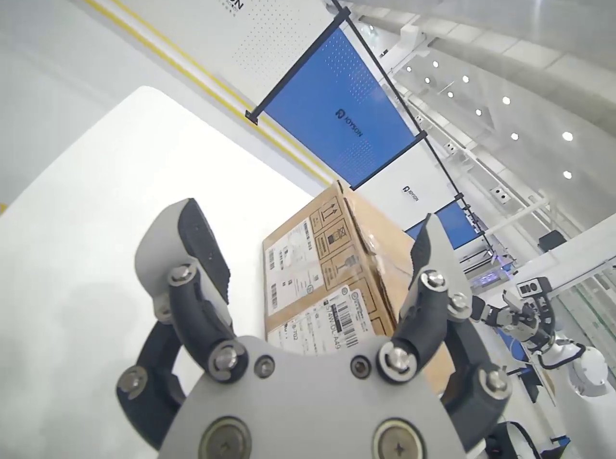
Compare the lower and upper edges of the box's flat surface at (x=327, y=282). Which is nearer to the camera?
lower

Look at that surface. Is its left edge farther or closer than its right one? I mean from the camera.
farther

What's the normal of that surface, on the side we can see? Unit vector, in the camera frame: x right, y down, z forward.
(-0.65, -0.40, -0.65)

